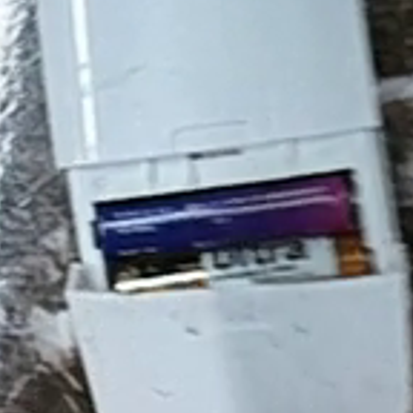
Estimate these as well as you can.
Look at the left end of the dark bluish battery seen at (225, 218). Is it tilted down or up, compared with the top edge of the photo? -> Down
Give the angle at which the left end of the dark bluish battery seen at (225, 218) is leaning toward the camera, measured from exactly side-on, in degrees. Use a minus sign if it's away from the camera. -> -8
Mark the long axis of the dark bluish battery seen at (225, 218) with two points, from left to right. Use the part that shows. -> (95, 235) and (354, 198)
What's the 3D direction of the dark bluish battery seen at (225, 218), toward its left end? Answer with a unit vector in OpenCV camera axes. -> [-0.98, 0.15, 0.15]
